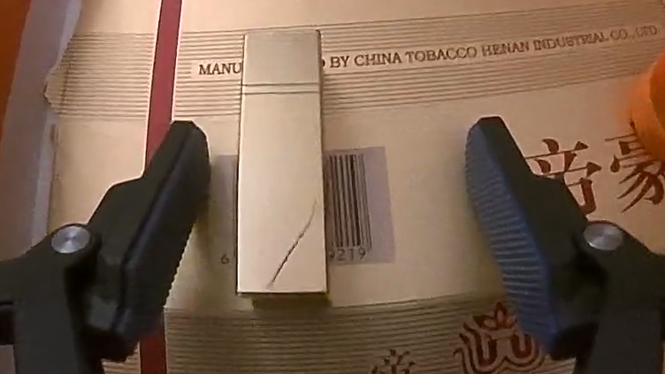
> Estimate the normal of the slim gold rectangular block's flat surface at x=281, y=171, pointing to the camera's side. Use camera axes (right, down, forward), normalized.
(0.02, -0.21, -0.98)
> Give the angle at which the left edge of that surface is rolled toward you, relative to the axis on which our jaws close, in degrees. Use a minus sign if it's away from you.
1
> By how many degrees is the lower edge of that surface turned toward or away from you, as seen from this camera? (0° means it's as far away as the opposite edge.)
Toward me by 14°.
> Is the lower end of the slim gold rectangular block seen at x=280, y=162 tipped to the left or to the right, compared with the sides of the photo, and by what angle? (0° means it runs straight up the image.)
To the left by 1°.
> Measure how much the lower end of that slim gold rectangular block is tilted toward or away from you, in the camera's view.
Toward me by 16°.
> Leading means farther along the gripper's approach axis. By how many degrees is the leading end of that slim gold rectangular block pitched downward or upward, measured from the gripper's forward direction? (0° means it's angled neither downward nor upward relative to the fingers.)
Upward by 42°.
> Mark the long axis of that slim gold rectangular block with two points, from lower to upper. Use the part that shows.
x=279, y=296 and x=285, y=28
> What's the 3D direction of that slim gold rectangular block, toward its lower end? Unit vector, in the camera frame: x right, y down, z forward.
(0.01, 0.98, -0.21)
